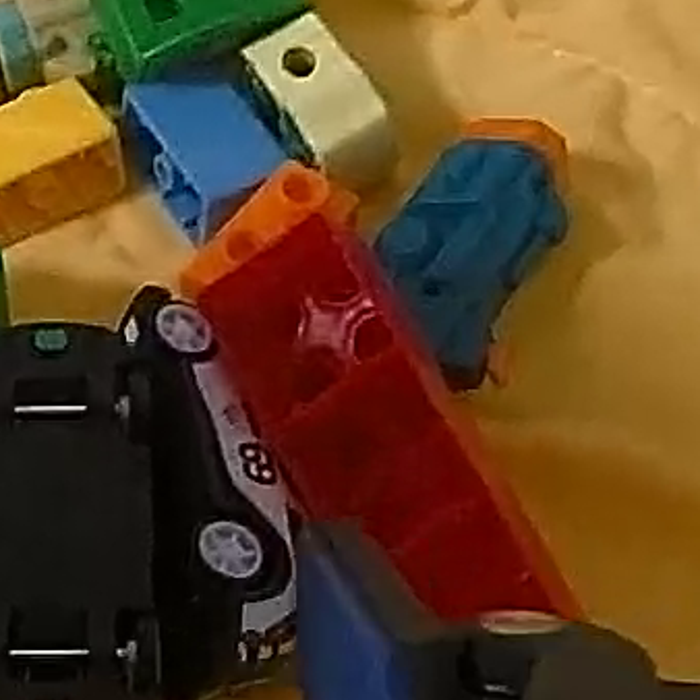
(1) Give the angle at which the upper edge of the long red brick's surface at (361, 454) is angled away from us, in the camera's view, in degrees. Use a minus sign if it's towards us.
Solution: 8
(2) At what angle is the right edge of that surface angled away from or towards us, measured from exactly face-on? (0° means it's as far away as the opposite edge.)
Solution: 19° towards
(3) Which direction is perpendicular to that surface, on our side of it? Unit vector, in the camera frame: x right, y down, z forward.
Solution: x=-0.33, y=-0.19, z=-0.92
